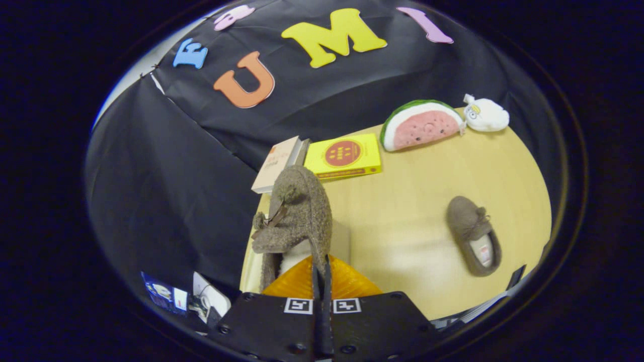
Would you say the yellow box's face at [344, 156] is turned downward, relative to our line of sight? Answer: no
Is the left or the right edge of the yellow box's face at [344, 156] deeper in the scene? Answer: left
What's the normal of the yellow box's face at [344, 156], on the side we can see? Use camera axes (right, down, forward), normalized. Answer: (-0.34, -0.54, -0.77)
